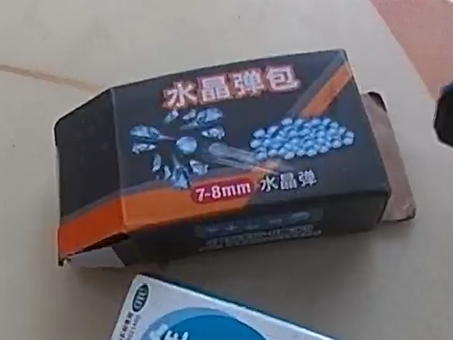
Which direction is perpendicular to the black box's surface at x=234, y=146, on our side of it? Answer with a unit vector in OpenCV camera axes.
x=-0.08, y=-0.48, z=-0.87
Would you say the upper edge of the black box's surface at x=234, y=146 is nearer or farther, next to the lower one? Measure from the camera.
Farther
